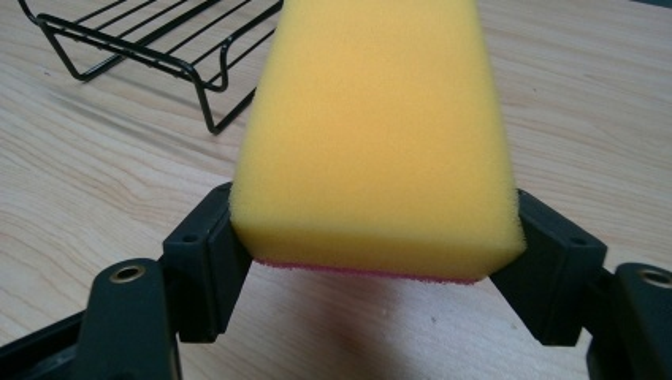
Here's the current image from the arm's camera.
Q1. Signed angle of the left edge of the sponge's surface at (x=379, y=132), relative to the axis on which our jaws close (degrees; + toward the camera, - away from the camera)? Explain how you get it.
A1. Normal (right, down, forward): x=0.02, y=-0.44, z=-0.90
Line between the fingertips: x=1.00, y=0.01, z=0.01
Result: 1

